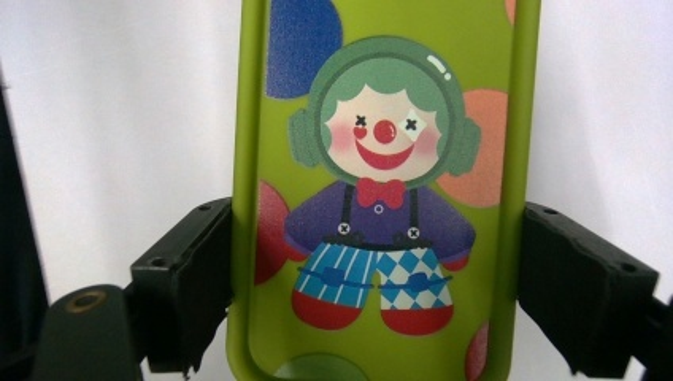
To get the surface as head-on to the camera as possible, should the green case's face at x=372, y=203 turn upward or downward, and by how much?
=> Turn it 5° upward
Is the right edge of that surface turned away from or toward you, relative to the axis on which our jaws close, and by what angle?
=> 2° toward me
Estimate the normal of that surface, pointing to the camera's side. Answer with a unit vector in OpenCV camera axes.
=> [-0.03, 0.04, -1.00]
